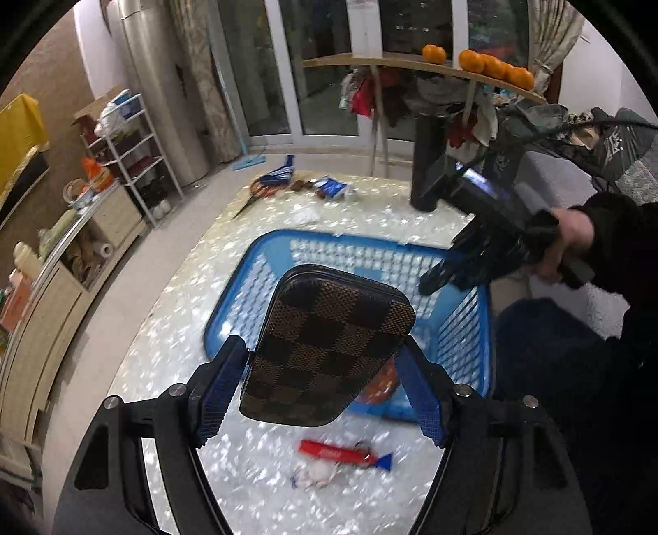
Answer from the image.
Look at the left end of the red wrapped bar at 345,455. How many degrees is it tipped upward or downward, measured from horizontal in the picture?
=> up by 11°
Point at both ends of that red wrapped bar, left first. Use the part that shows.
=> 299,444 and 392,462
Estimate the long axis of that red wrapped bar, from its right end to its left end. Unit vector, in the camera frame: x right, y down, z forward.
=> (-0.95, -0.30, 0.02)
